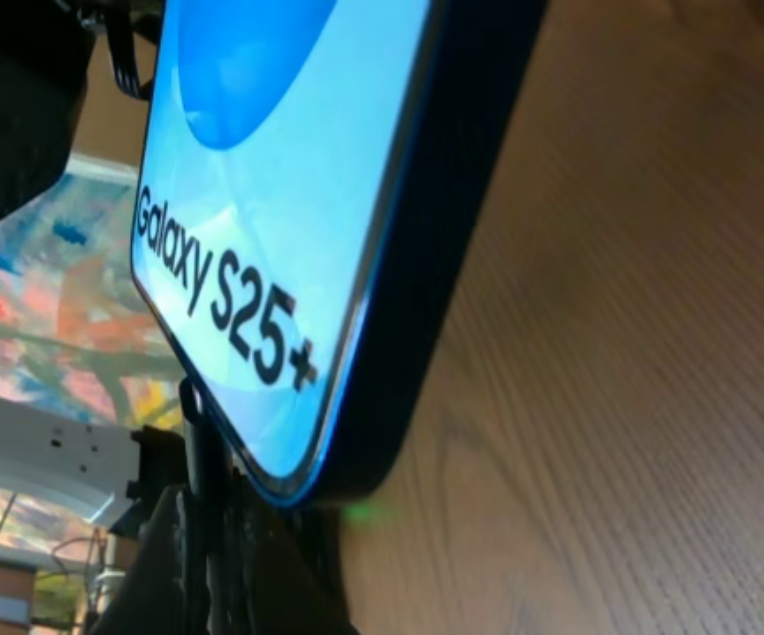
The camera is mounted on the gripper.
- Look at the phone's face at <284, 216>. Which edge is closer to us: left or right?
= right
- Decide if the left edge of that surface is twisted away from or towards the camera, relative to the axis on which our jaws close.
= away
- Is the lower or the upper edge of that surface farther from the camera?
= upper
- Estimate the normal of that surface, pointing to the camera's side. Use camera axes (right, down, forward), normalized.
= x=-0.78, y=-0.10, z=-0.61
